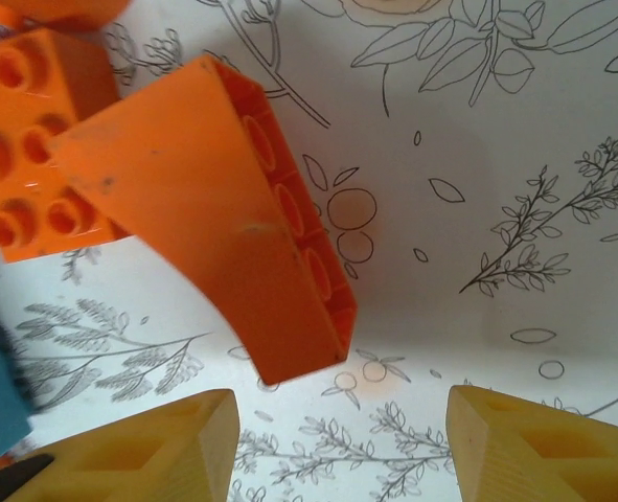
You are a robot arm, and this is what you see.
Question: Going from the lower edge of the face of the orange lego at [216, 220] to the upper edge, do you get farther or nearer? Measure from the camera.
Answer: nearer

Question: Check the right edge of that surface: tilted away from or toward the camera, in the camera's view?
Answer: toward the camera

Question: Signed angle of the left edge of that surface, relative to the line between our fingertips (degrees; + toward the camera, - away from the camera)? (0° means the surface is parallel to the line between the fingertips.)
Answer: -7

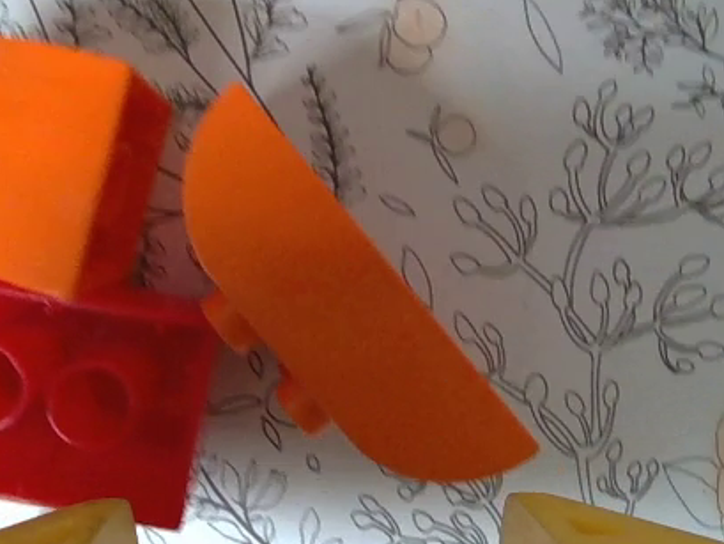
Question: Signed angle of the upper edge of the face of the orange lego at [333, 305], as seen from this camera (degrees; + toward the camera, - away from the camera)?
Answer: 8

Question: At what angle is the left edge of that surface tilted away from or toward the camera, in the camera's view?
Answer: toward the camera by 3°

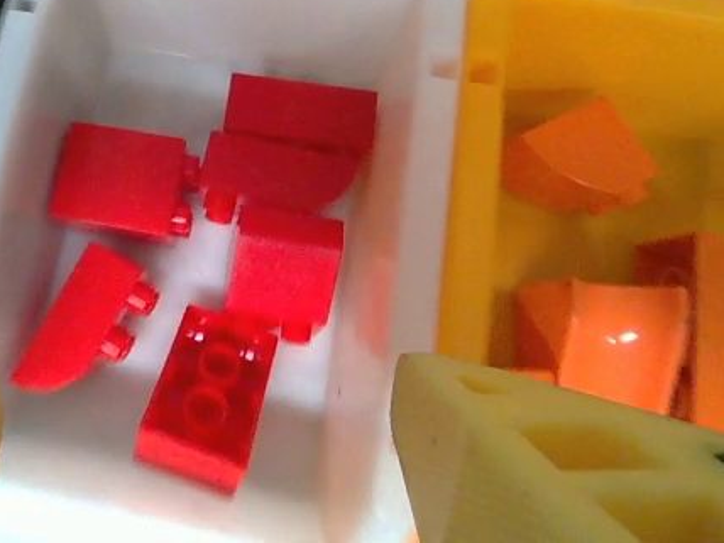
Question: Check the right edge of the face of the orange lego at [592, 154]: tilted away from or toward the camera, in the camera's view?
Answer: away from the camera

